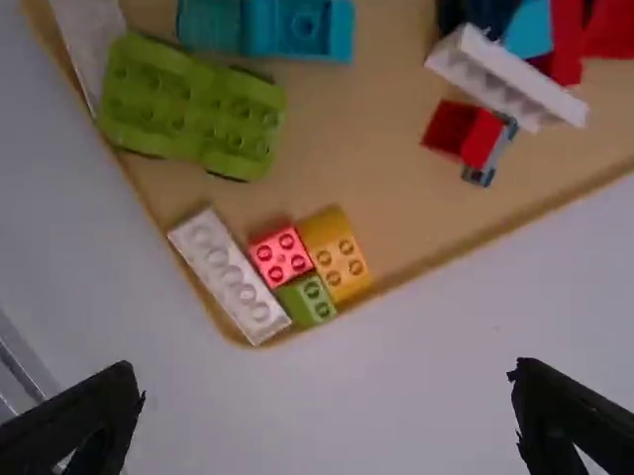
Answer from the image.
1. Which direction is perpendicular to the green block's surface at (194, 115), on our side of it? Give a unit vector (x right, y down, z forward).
[0.29, 0.24, -0.93]
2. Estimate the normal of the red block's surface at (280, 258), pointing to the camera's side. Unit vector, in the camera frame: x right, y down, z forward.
[0.03, 0.17, -0.99]
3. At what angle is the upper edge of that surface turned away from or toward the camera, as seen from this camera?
Toward by 13°
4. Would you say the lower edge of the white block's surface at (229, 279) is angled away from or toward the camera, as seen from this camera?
Away
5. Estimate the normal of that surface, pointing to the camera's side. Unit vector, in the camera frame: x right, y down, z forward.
[0.11, 0.30, -0.95]
